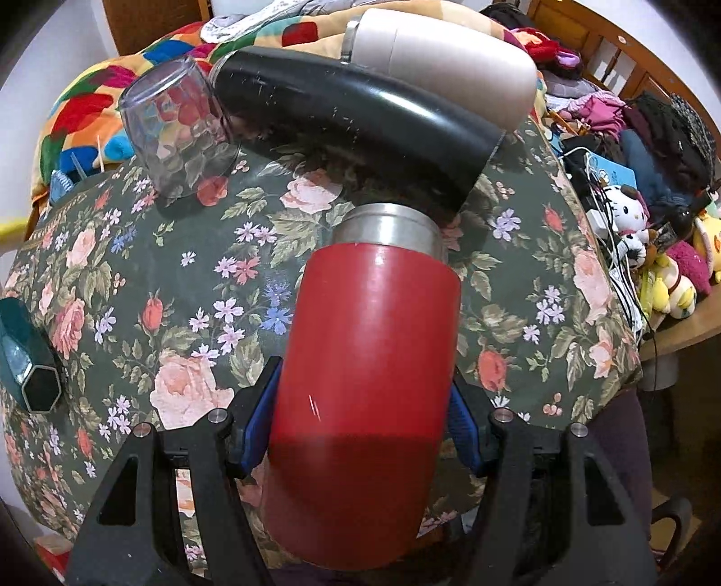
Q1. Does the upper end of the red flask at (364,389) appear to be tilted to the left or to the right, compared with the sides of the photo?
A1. Right

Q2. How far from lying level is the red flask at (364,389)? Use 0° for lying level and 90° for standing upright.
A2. 2°

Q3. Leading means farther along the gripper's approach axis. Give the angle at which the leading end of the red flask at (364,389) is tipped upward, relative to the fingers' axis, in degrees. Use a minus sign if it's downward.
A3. 58

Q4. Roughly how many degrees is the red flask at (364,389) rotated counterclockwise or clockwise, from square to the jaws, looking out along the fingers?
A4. CW by 12°

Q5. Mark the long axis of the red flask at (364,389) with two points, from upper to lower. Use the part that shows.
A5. (397,204) and (326,567)

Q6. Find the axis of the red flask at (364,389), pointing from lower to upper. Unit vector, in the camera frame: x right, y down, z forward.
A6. x=0.19, y=-0.94, z=0.27

